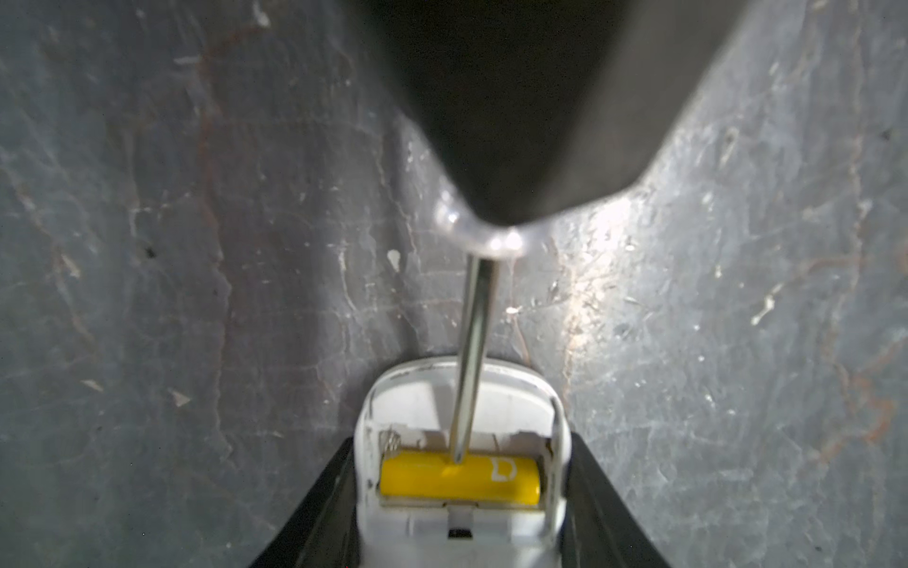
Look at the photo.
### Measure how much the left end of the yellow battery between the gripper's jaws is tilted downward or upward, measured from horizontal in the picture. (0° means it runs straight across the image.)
4° up.

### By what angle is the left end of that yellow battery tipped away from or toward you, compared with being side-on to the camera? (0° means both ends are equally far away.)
5° toward.

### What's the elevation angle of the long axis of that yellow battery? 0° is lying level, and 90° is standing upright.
0°.

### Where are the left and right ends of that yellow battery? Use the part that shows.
380,473 and 540,484

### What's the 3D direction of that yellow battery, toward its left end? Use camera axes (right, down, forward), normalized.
x=-1.00, y=-0.09, z=-0.02

